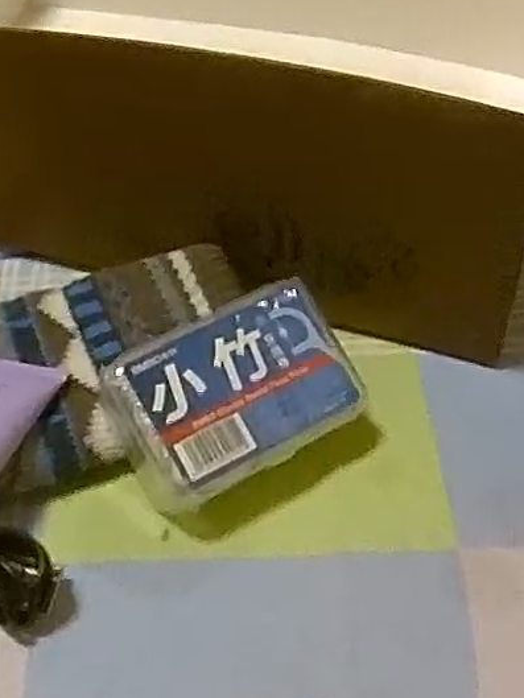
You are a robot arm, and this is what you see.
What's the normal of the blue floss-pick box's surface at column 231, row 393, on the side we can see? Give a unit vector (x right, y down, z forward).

(0.33, -0.35, -0.88)

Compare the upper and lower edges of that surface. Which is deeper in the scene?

Upper.

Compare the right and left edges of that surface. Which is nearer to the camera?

Left.

